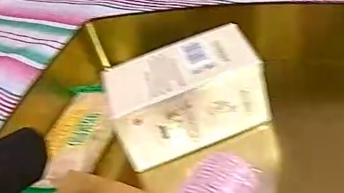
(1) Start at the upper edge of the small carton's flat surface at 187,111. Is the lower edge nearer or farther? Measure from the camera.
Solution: farther
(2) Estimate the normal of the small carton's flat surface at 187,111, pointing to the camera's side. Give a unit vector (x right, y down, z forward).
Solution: (0.22, 0.56, -0.80)
